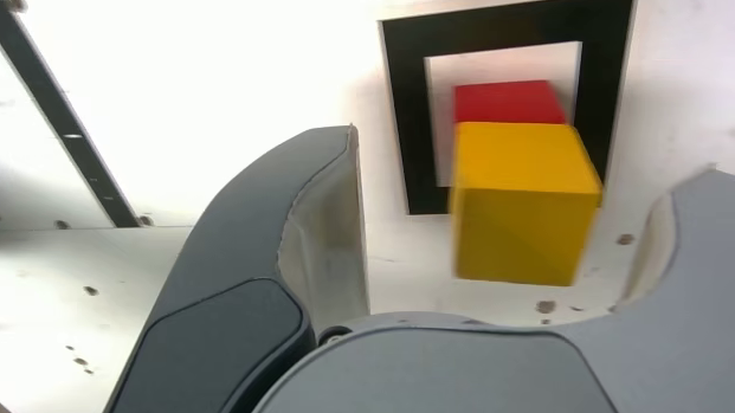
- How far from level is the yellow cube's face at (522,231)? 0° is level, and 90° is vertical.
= 2 deg
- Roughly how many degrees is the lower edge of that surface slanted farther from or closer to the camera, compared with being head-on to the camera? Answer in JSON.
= {"direction": "farther", "degrees": 40}
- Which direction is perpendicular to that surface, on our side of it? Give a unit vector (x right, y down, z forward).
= (-0.14, 0.61, -0.78)
